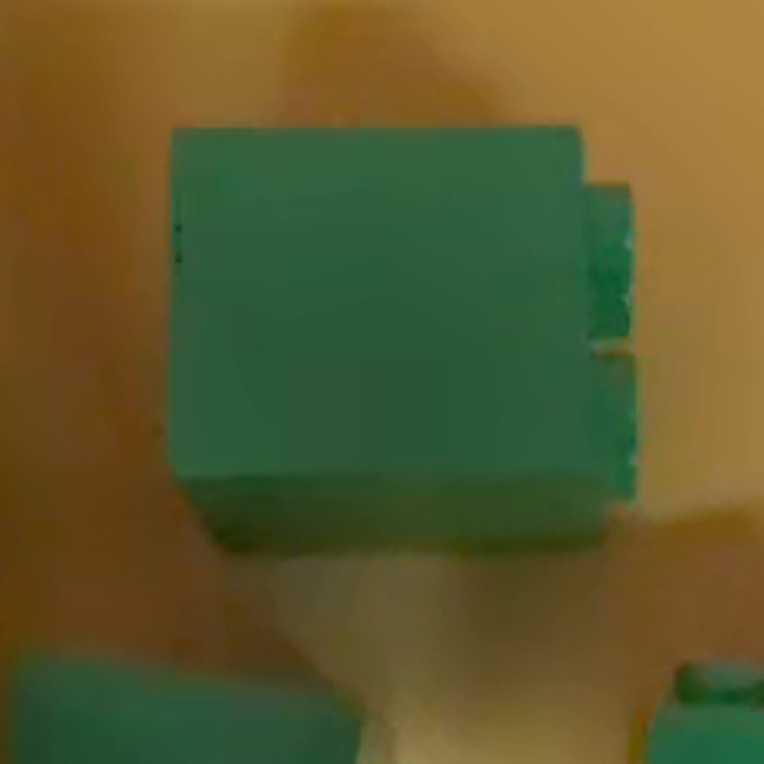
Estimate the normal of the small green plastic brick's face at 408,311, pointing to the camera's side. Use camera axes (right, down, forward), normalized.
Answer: [-0.10, -0.27, -0.96]
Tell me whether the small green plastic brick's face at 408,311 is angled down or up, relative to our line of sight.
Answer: up
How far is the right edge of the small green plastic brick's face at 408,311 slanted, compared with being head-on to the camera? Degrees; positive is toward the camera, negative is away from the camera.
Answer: 5
